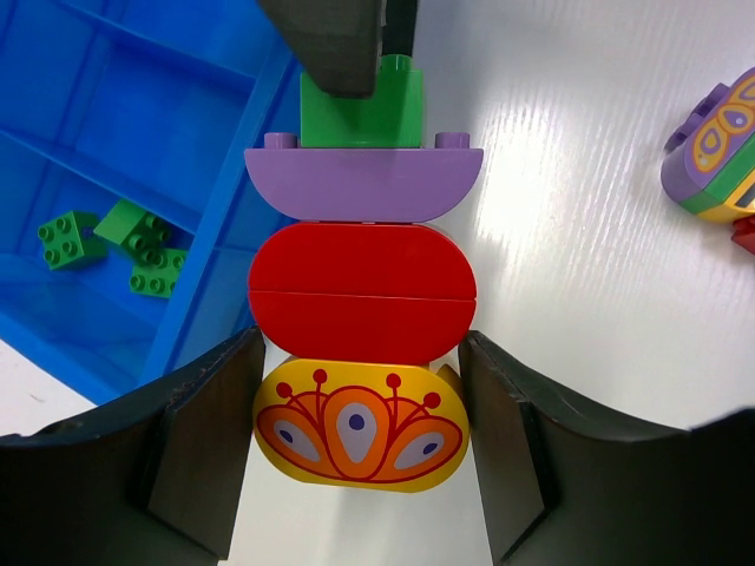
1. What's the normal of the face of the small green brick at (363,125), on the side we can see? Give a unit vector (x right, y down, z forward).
x=-0.14, y=0.16, z=-0.98
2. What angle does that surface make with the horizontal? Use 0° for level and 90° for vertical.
12°
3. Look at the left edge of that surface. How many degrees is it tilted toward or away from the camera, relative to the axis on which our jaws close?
8° away
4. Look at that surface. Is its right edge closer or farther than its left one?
Closer
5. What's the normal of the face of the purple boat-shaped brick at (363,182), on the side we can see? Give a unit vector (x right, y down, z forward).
x=-0.14, y=0.23, z=-0.96
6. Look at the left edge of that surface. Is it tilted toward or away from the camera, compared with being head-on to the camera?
Away
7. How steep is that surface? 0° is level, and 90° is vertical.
16°
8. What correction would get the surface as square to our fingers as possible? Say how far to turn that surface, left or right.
Turn it 10° right
